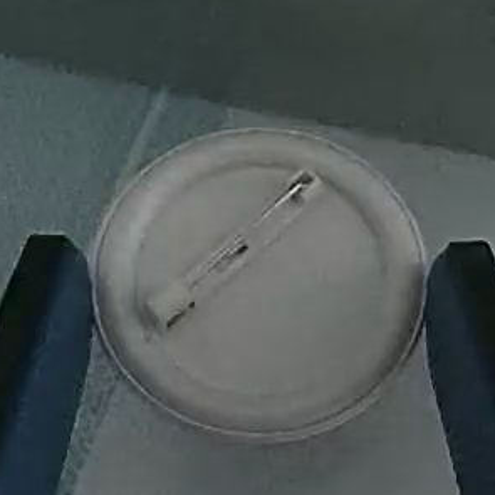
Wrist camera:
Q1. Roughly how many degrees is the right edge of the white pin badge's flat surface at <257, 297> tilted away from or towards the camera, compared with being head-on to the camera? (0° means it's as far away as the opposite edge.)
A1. 0 degrees

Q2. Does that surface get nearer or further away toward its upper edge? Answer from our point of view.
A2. further away

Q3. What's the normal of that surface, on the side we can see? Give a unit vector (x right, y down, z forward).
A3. (0.00, -0.34, -0.94)

